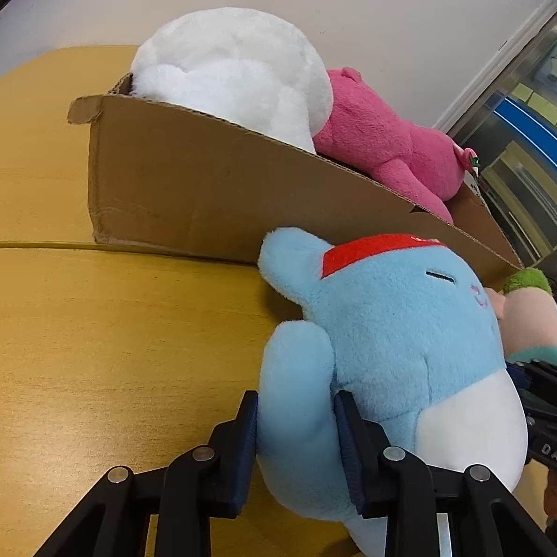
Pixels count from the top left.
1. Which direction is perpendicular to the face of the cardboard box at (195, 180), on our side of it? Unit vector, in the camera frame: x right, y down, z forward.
(0.07, 0.83, -0.56)
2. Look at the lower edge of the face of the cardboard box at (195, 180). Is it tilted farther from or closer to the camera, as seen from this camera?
farther
